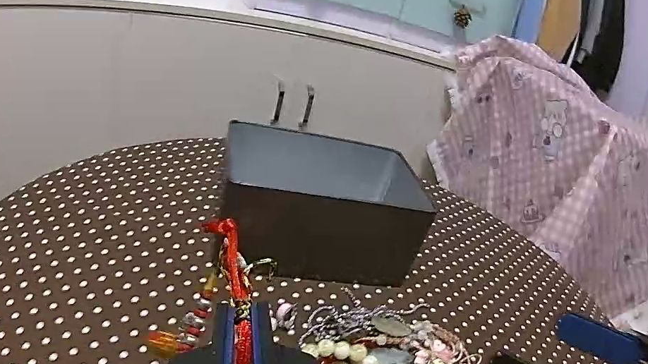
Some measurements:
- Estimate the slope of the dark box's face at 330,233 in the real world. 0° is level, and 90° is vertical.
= 89°
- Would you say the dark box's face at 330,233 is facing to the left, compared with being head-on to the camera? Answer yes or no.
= no
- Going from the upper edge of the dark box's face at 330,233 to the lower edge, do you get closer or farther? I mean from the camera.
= farther
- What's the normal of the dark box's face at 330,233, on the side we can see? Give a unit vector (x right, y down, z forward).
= [0.18, 0.52, -0.84]
